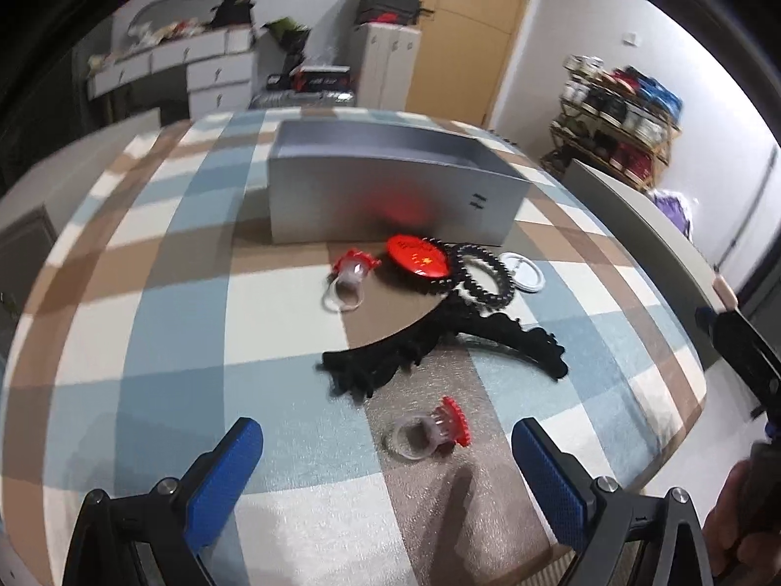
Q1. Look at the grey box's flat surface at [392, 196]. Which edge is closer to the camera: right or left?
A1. left

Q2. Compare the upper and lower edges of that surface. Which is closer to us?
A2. upper

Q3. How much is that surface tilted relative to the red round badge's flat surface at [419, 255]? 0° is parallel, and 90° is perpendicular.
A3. 90°

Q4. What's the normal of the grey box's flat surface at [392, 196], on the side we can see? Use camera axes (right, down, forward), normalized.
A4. (0.23, 0.72, -0.66)

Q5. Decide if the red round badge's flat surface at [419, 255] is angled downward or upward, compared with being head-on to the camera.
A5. up

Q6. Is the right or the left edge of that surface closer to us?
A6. left

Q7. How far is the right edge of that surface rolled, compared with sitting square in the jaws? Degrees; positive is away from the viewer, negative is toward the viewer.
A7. 19

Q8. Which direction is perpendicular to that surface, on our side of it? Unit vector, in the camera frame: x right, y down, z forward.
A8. (0.34, -0.69, -0.64)

